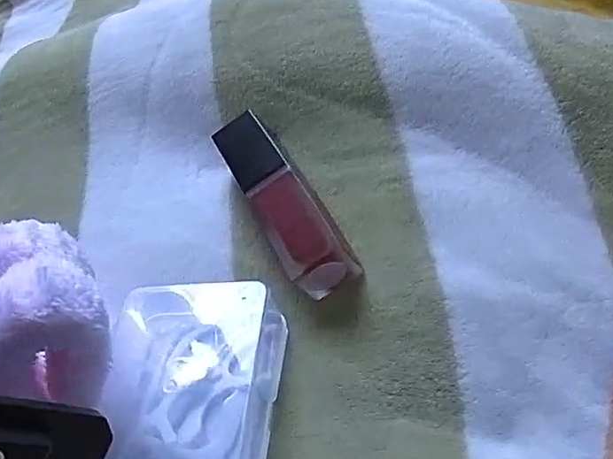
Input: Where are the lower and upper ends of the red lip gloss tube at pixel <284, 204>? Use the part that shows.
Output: <334, 291> and <230, 119>
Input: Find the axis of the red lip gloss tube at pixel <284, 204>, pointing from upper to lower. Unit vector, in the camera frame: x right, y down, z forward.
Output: [0.40, 0.74, -0.54]
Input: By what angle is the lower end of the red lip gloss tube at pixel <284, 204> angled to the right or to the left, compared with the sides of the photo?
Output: 31° right
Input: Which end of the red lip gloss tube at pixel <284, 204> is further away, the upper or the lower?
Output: Upper
